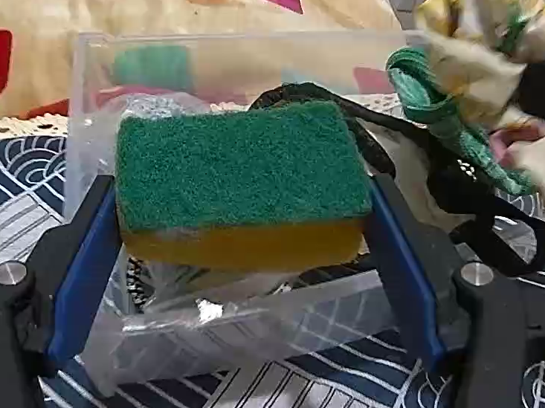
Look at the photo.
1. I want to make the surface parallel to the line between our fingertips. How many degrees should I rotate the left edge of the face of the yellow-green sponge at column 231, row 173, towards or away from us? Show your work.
Normal (right, down, forward): [0.16, -0.45, -0.88]
Line between the fingertips: [1.00, -0.01, 0.07]
Result: turn it 6 degrees away from us
